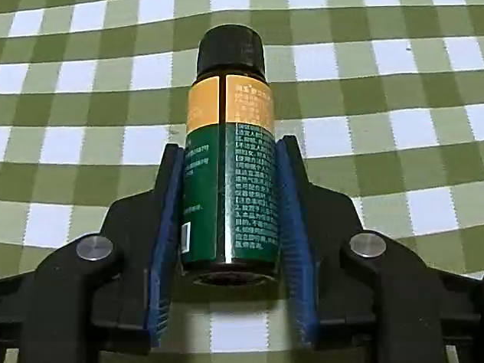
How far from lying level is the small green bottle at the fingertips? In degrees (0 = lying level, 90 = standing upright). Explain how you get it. Ends: upper (232, 24); lower (227, 283)
Axis, lower to upper (right, down, forward): [0.00, -0.87, 0.50]
Up: [-0.03, -0.40, -0.92]
Result: 7 degrees
